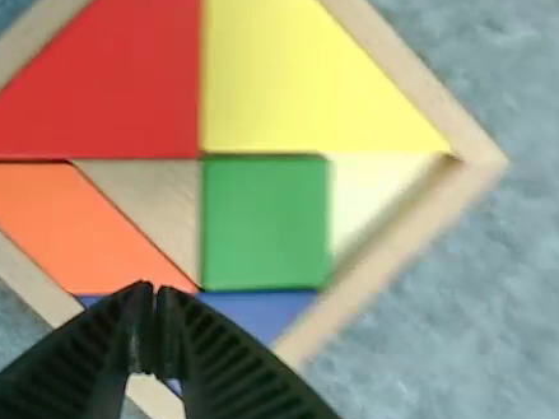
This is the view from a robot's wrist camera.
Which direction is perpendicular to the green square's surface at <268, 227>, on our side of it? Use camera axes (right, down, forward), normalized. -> x=0.22, y=0.12, z=-0.97
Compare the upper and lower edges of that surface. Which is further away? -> lower
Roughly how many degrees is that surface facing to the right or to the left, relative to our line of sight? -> 12° right
